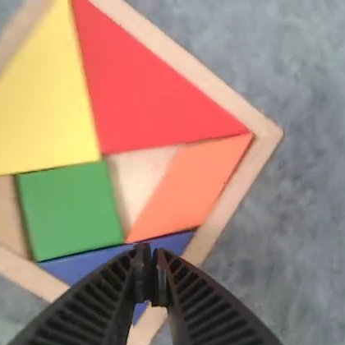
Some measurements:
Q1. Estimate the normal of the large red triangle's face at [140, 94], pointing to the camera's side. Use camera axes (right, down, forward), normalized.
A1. (0.19, -0.07, -0.98)

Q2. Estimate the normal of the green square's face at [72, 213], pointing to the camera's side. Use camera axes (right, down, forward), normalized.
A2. (0.21, -0.07, -0.97)

